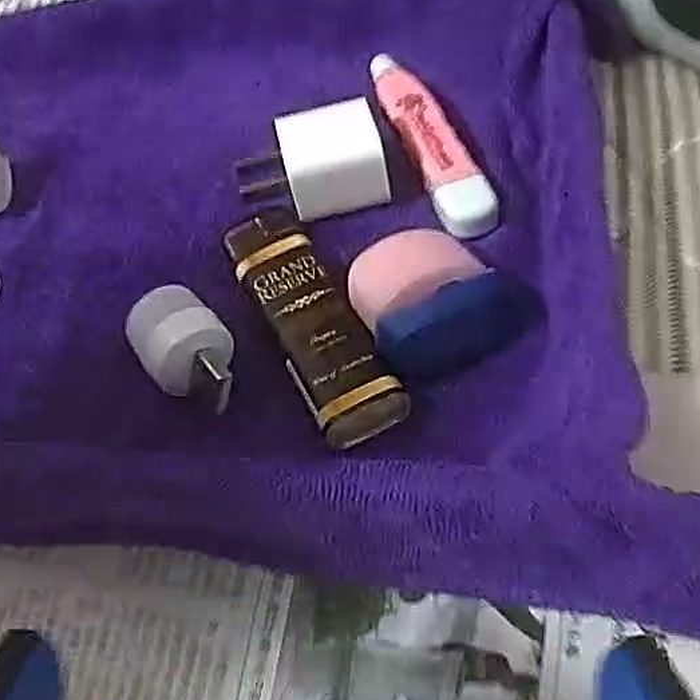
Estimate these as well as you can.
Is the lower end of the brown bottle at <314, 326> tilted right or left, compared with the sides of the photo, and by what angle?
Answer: 30° right
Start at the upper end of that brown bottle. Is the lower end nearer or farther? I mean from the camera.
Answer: nearer
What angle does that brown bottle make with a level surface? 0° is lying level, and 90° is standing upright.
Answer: 1°
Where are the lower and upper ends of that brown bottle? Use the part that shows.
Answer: <376, 436> and <252, 216>
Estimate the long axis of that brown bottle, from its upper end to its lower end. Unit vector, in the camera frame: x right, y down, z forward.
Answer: (0.42, 0.71, -0.56)
